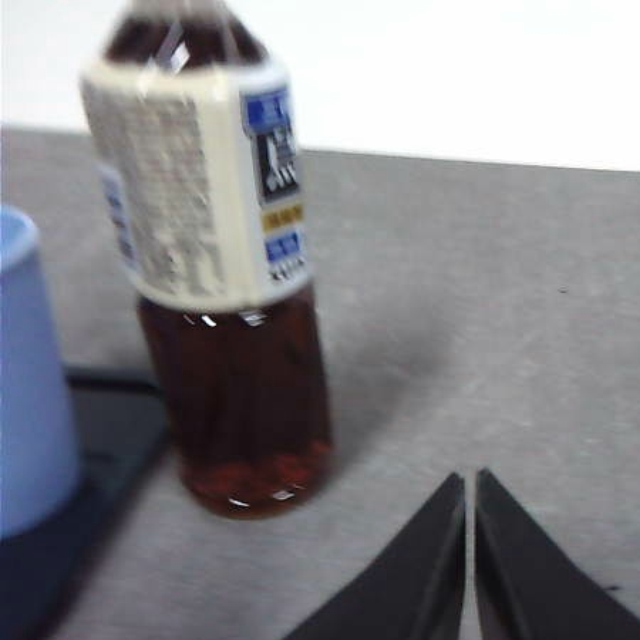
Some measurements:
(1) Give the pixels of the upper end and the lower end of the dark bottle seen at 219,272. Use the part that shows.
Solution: 164,0 and 268,513
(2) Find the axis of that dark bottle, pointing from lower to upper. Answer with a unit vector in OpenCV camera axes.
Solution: x=-0.09, y=-0.86, z=-0.51
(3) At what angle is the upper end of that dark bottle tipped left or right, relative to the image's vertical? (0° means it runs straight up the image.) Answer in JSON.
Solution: {"direction": "left", "degrees": 11}
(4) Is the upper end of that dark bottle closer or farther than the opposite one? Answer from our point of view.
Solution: Closer.
